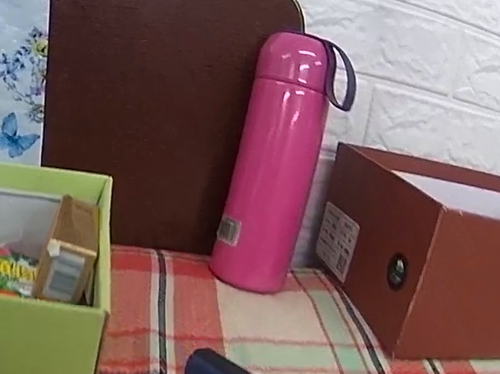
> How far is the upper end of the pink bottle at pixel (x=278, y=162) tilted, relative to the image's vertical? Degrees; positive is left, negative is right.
-15
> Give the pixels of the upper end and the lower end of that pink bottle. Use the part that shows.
(x=306, y=34) and (x=240, y=287)
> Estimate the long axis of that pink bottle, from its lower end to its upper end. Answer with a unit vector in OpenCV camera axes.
x=0.28, y=-0.96, z=-0.05
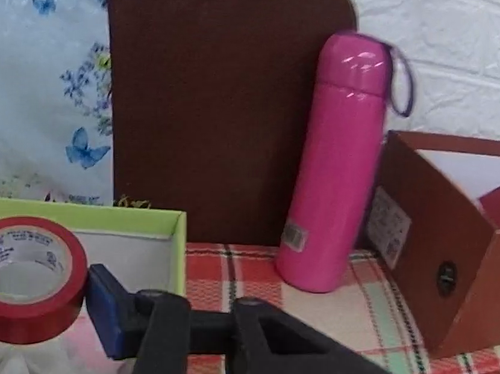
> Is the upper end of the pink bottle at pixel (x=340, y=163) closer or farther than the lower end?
Closer.
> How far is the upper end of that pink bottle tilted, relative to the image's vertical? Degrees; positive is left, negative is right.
-12
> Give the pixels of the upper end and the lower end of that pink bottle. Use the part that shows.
(x=358, y=33) and (x=304, y=290)
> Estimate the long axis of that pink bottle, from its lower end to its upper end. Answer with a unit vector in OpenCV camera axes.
x=0.20, y=-0.95, z=-0.23
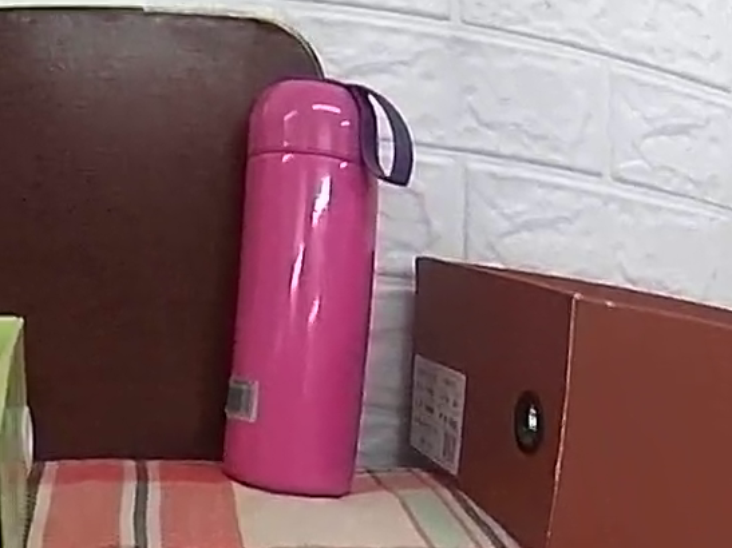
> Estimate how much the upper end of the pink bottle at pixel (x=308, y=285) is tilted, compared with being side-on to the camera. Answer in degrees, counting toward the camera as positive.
-7
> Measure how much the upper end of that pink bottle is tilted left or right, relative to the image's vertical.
6 deg right.
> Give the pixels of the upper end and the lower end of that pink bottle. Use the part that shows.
(x=325, y=78) and (x=280, y=493)
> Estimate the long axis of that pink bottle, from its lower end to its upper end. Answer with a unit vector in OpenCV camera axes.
x=0.14, y=-0.98, z=0.13
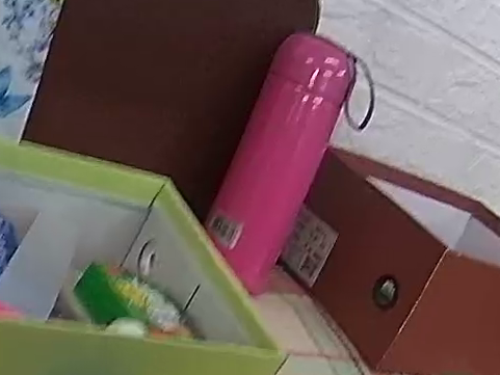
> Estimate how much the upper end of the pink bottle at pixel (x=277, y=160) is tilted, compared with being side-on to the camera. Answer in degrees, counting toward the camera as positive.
0
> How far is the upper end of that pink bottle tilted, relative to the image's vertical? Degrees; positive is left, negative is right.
-22
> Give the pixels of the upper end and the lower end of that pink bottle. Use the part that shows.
(x=323, y=38) and (x=225, y=280)
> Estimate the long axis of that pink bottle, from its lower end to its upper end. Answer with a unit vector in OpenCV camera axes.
x=0.40, y=-0.91, z=-0.05
